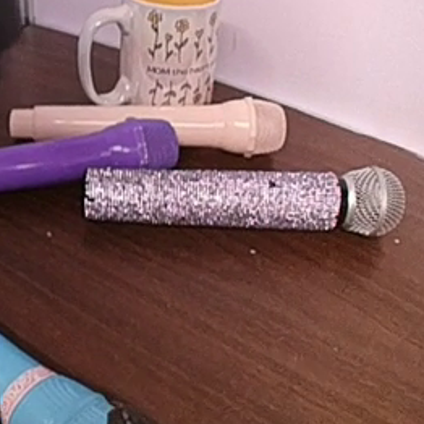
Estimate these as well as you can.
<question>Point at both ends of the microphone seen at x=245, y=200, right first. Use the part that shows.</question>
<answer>x=405, y=201 and x=85, y=196</answer>
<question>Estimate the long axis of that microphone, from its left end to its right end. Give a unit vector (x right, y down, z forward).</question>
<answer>(0.99, 0.03, 0.13)</answer>
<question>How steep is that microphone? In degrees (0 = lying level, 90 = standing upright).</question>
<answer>3°</answer>
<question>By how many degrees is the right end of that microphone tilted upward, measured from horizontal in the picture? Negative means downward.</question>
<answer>-1</answer>
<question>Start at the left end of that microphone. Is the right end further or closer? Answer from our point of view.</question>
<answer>Further</answer>
